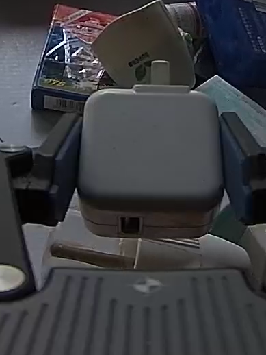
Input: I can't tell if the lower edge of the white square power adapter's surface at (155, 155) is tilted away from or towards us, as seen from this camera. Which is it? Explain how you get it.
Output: Normal (right, down, forward): x=-0.01, y=-0.38, z=-0.93
Result: towards us
